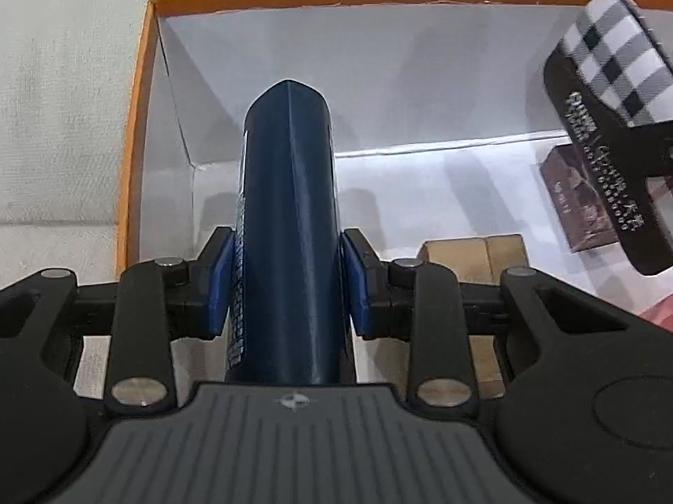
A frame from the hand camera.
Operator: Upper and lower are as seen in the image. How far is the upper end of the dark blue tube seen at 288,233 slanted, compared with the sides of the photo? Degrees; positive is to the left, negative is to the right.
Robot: 0
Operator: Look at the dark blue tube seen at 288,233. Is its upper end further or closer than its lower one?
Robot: further
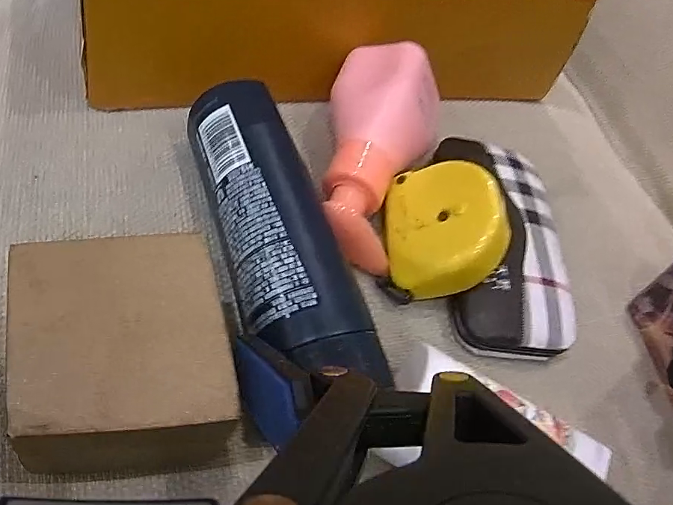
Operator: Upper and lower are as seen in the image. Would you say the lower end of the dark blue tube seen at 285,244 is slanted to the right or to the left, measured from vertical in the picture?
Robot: to the right
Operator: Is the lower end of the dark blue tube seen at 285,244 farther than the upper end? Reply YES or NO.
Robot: NO
